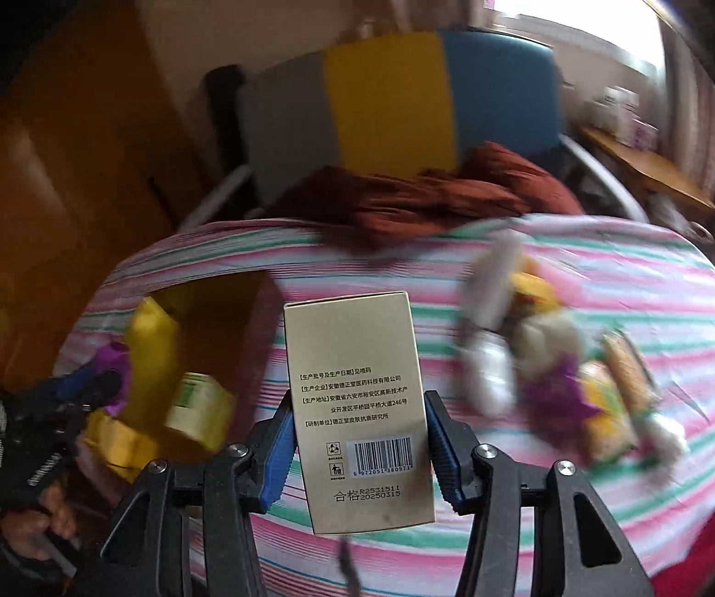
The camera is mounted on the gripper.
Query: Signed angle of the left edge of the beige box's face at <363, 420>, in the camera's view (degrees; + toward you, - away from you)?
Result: -2
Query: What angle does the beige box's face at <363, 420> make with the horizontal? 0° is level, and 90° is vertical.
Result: 27 degrees.
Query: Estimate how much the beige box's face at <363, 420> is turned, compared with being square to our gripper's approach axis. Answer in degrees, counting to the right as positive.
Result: -3
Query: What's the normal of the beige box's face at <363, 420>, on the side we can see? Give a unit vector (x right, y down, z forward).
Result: [-0.05, -0.29, -0.96]
